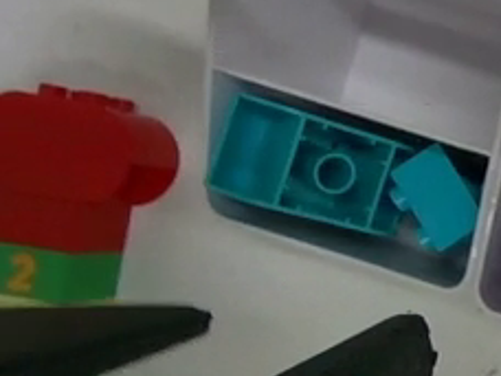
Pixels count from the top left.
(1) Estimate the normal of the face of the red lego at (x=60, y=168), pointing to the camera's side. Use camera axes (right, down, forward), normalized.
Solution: (-0.45, -0.05, -0.89)
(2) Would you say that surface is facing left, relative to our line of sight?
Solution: yes
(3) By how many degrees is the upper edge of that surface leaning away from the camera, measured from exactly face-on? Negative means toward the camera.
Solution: 5
